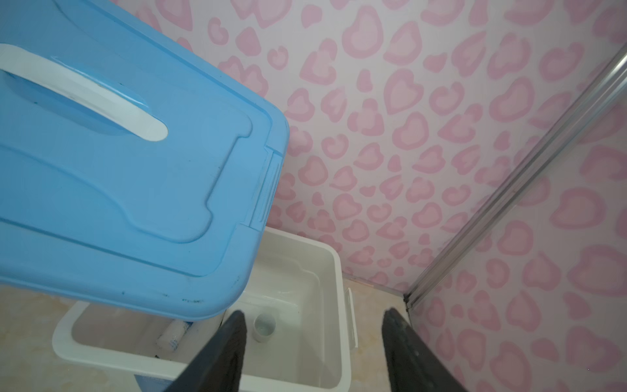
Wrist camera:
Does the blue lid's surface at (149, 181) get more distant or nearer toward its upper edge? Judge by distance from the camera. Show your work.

Normal (right, down, forward): [0.50, -0.47, -0.73]
Result: more distant

